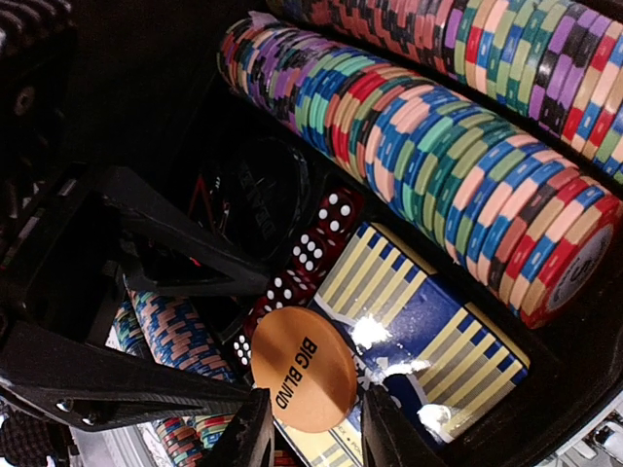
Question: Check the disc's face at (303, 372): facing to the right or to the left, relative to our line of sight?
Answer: left

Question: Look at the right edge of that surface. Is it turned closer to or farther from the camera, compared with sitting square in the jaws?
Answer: closer

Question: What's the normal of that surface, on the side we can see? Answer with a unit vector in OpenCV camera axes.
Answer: [-0.62, -0.03, -0.78]

